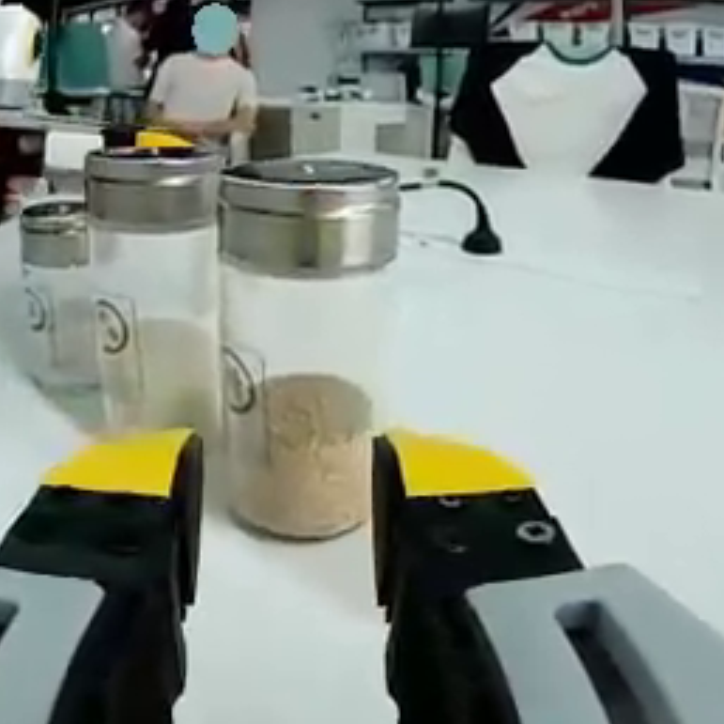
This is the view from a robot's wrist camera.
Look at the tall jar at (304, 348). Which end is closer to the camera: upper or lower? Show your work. Ends: upper (311, 158); lower (295, 537)
Axis, lower to upper (right, down, forward): [0.06, -0.90, -0.42]
Result: Upper
